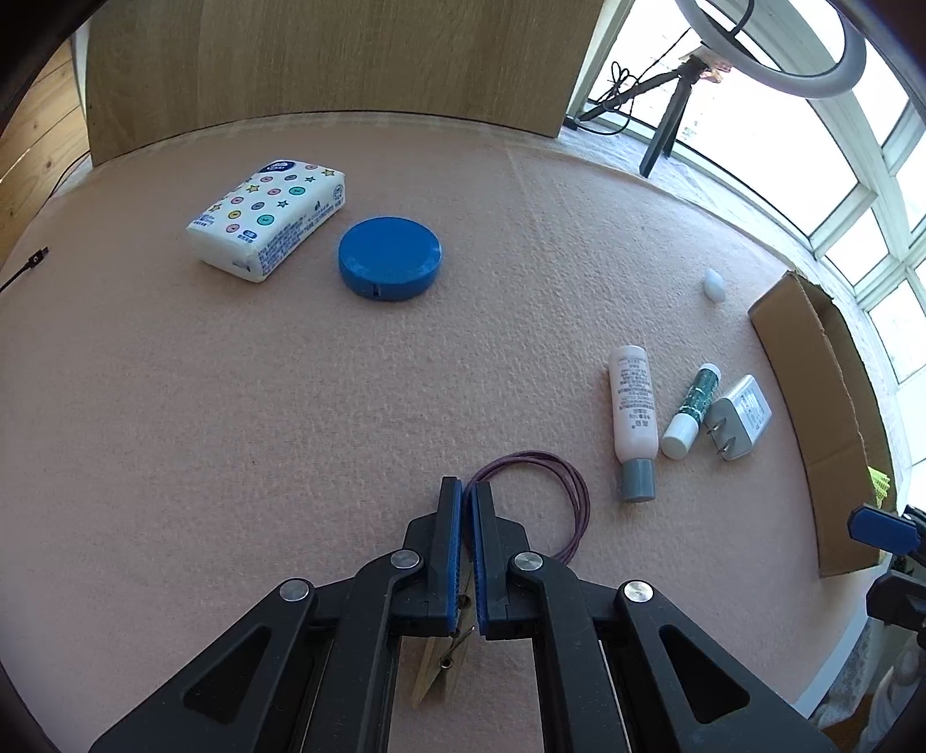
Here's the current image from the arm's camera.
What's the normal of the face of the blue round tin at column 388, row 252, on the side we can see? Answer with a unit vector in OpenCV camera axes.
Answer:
x=0.23, y=-0.45, z=-0.86
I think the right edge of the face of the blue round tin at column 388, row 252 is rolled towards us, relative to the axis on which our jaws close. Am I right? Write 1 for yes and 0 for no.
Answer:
0
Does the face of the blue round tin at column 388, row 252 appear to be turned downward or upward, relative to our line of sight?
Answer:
Up
